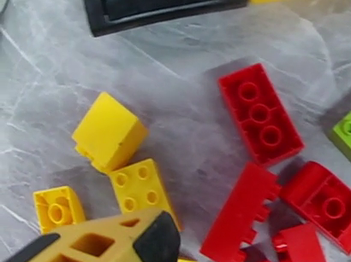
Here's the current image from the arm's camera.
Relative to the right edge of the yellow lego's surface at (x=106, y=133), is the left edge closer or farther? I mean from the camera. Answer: farther
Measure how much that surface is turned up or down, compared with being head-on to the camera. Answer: up by 15 degrees
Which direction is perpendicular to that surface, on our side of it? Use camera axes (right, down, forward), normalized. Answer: (-0.16, -0.25, -0.95)
